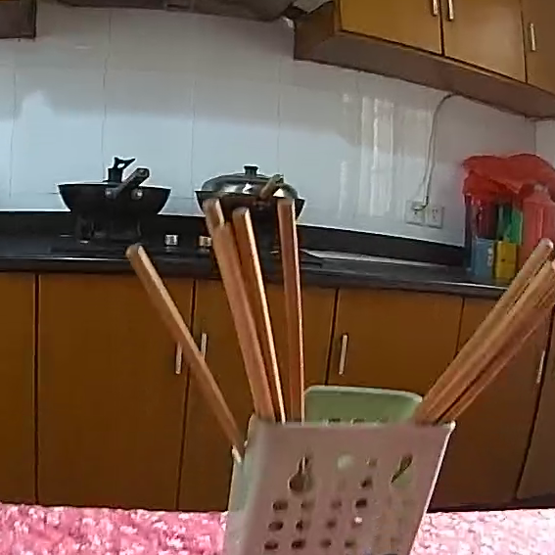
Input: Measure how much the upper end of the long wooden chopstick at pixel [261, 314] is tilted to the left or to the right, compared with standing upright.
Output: 16° to the left.
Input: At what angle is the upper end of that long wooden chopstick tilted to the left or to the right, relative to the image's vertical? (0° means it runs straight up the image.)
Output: 12° to the left.
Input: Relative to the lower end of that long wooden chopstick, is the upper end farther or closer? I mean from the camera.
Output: Closer.
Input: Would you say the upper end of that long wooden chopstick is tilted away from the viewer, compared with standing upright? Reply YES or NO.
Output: NO
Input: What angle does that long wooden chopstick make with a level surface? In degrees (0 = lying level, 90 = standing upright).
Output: 61°.
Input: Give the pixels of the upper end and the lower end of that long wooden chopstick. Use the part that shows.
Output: [237, 208] and [281, 420]
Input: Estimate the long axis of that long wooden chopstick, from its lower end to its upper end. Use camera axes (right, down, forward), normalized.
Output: [-0.16, -0.85, -0.50]
